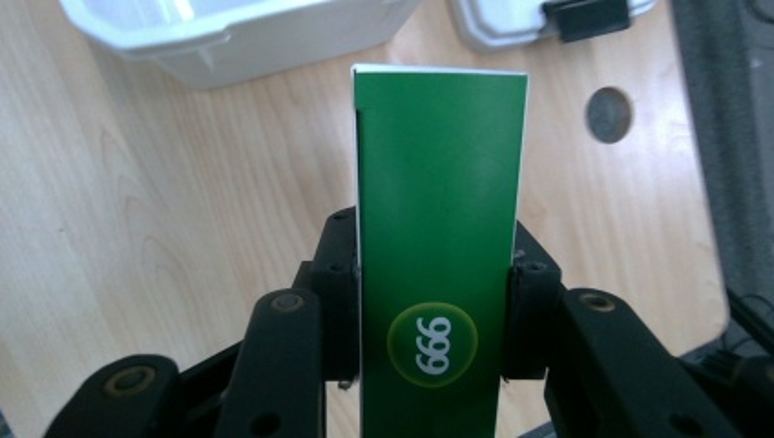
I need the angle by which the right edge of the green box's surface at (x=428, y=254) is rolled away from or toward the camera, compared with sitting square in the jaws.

1 degree away

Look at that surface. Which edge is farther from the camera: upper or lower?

lower

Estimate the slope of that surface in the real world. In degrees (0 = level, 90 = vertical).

14 degrees

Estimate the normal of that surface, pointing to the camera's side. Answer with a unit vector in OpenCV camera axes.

[0.02, 0.23, -0.97]

